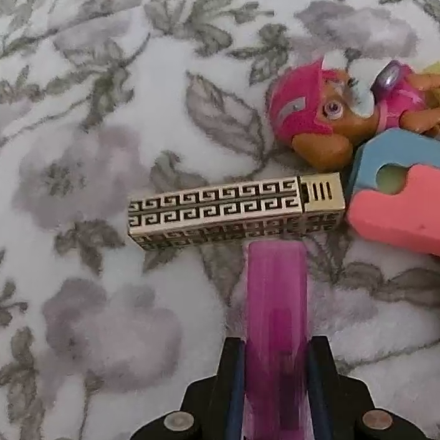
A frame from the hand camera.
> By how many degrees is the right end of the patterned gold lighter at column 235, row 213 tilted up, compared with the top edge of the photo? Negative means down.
7
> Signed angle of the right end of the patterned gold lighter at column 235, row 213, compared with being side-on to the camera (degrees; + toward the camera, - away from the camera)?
5
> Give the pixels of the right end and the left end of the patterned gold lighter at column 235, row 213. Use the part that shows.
column 344, row 200 and column 127, row 228
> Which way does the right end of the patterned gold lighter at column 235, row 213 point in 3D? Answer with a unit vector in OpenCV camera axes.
[0.98, -0.13, -0.12]
